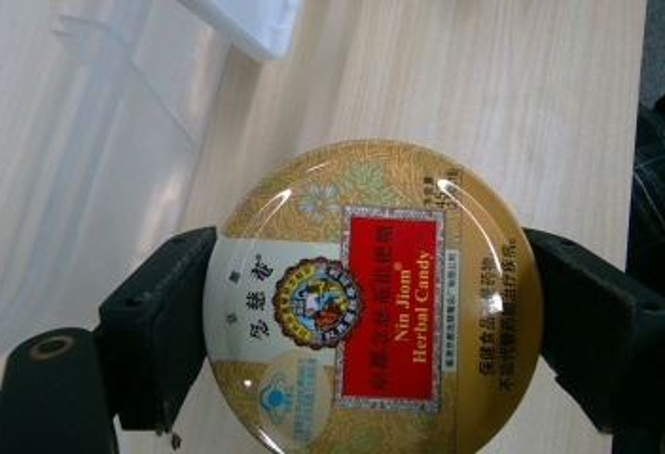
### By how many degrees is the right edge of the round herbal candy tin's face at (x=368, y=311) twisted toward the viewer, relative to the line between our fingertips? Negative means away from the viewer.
1

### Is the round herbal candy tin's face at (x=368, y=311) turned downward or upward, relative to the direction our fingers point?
Up.

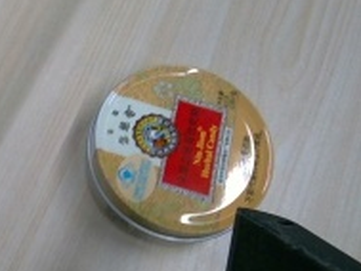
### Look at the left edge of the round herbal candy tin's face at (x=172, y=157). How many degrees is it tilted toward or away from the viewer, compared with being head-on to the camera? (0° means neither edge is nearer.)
Toward by 22 deg.

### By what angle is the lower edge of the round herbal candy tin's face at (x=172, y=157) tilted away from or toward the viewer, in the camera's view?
Toward by 24 deg.

